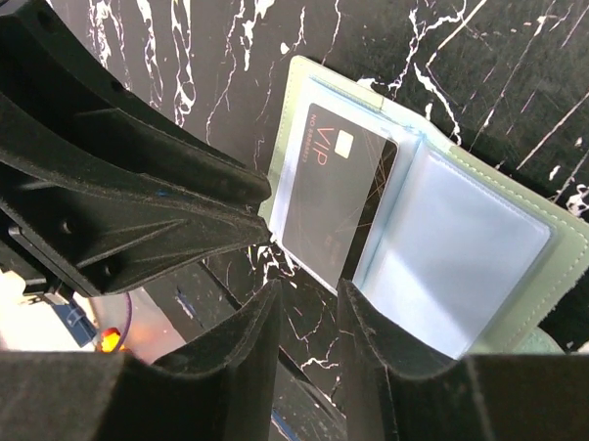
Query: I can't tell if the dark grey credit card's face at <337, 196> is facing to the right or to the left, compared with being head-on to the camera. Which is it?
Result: left
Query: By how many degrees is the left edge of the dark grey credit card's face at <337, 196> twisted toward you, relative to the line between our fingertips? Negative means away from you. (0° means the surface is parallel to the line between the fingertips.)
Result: -48
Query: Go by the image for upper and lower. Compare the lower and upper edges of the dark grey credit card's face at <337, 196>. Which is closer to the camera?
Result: upper
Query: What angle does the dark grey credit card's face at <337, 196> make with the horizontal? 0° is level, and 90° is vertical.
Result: 7°
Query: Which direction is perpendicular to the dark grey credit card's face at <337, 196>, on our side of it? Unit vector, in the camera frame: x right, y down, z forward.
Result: [-0.77, 0.16, -0.61]
